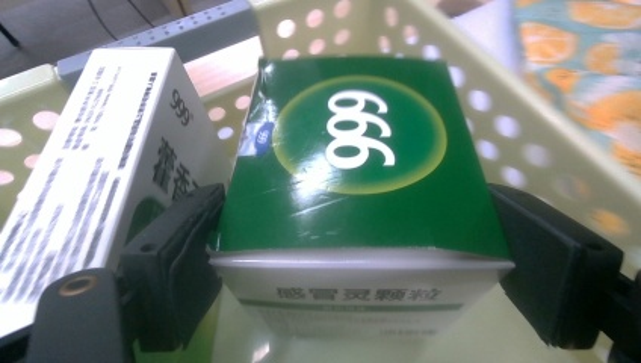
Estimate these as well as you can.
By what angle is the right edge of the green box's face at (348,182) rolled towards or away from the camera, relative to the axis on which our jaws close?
1° towards the camera
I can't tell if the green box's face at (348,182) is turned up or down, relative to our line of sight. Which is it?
up
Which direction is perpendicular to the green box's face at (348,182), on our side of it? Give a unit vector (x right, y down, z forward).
[-0.01, -0.53, -0.85]
